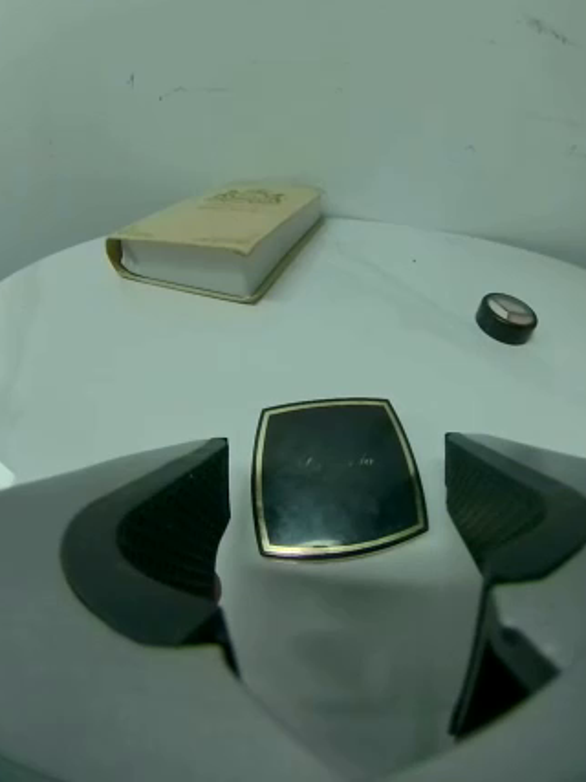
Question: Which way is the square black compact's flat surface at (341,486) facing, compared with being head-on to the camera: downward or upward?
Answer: Upward.

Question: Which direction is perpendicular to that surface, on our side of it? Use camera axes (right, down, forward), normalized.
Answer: x=-0.05, y=-0.56, z=-0.82

